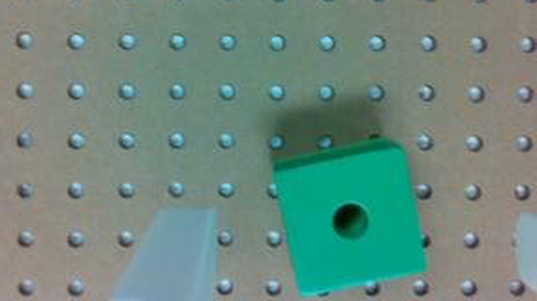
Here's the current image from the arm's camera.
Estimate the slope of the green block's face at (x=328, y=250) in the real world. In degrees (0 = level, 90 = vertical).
1°
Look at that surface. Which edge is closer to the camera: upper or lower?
the upper edge
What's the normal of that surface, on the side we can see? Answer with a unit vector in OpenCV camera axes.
x=0.04, y=0.17, z=-0.98
